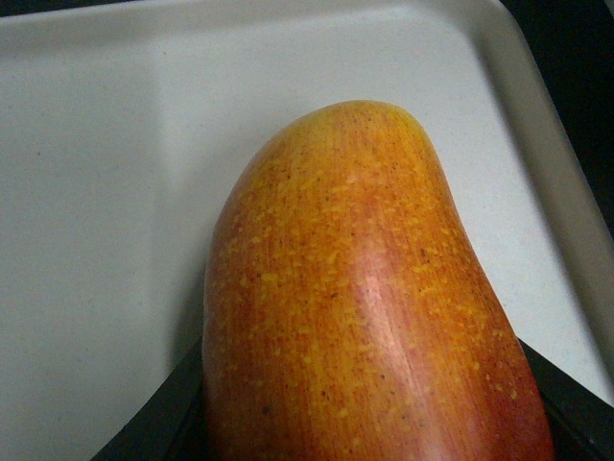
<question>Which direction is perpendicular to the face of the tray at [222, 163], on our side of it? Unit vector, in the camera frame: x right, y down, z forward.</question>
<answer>(0.02, -0.27, -0.96)</answer>
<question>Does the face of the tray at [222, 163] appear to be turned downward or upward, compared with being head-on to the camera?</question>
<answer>up</answer>
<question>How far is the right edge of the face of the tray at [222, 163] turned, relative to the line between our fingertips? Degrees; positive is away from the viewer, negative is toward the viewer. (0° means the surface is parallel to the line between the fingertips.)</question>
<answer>4</answer>
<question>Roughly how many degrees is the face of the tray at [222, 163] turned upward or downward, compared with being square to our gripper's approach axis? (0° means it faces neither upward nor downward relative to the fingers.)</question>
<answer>45° up</answer>
